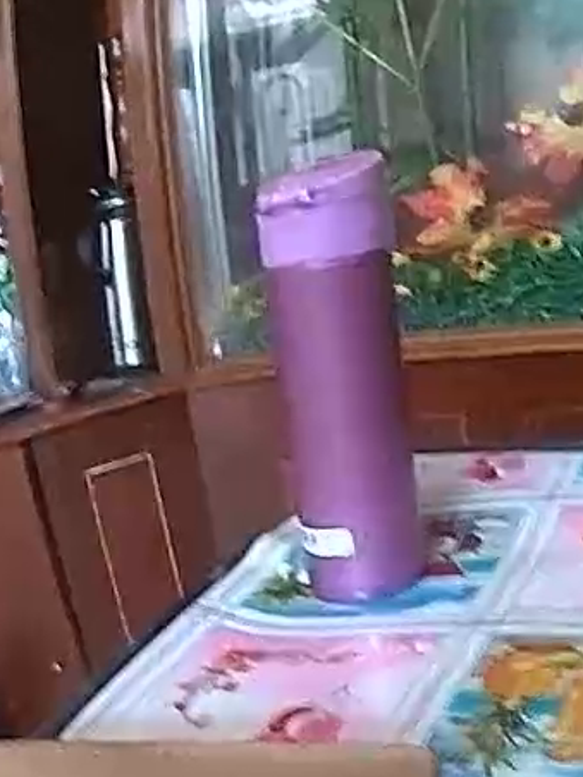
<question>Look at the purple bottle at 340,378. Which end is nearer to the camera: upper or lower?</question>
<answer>The upper end.</answer>
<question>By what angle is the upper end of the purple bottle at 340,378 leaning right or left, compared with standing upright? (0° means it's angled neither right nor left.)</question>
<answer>0°.</answer>
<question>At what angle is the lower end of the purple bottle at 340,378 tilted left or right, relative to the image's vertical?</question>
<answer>7° right.</answer>
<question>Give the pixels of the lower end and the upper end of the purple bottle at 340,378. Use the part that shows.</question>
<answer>371,599 and 317,157</answer>
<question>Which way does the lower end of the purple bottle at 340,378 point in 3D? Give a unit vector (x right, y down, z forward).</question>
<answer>(0.17, 0.97, 0.17)</answer>
